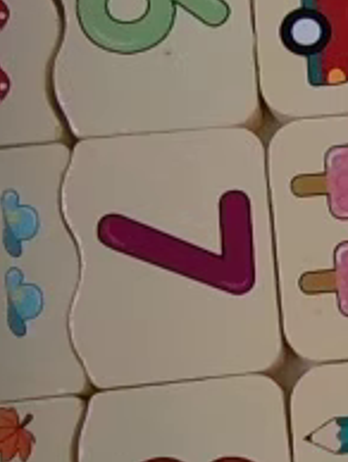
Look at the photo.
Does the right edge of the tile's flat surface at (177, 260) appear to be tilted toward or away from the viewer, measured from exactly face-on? toward
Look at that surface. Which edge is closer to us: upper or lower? lower
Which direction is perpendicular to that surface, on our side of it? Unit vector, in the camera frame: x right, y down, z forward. (-0.29, -0.31, -0.90)
